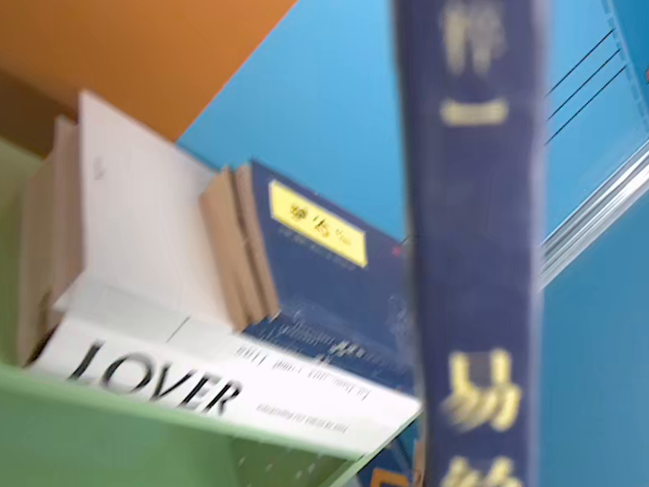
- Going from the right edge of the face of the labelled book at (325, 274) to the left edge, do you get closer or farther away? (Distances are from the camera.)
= closer
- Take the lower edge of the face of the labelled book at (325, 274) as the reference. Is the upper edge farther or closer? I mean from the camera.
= farther
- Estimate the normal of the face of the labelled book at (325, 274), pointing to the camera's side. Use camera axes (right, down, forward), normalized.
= [0.68, -0.53, -0.51]
